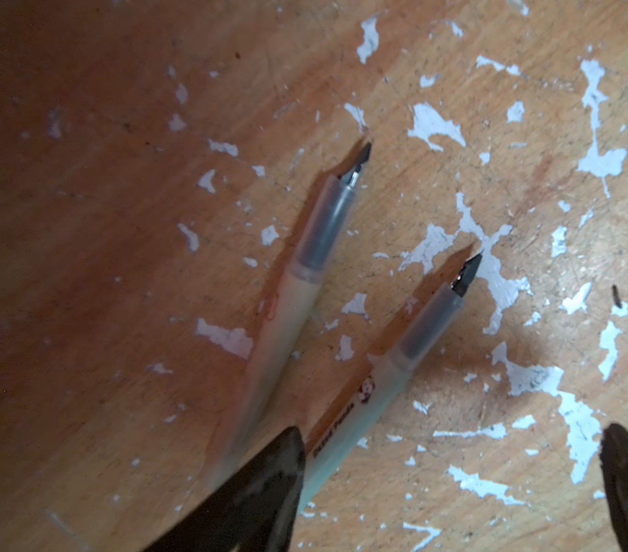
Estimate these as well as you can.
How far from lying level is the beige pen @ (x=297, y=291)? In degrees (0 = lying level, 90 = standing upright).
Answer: 0 deg.
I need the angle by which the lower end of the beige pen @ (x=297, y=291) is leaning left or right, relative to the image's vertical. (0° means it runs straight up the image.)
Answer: Left by 24 deg.
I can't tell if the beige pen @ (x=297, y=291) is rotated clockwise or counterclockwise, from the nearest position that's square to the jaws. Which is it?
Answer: Clockwise.
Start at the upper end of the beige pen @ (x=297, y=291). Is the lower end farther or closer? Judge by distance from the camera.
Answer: Farther.
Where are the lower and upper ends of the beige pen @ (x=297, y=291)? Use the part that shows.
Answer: (x=211, y=488) and (x=363, y=139)
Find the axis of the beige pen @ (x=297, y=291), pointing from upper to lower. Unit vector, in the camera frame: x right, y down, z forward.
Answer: [-0.37, 0.87, 0.32]
